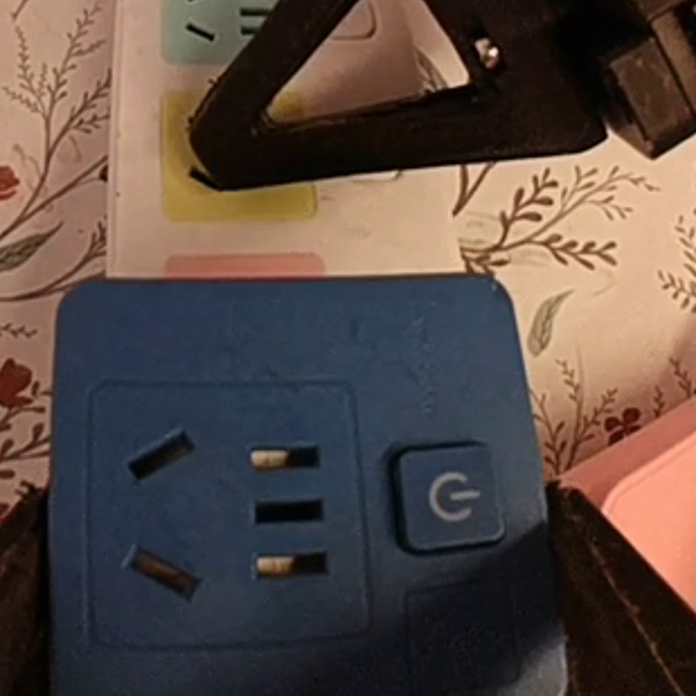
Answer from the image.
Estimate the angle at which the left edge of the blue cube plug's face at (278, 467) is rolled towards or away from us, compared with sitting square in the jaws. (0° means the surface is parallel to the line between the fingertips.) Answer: Towards by 9°
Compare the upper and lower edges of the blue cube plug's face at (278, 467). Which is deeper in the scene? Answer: Upper
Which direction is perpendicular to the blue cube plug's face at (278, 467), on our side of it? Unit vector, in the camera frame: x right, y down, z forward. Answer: [0.19, -0.33, -0.92]
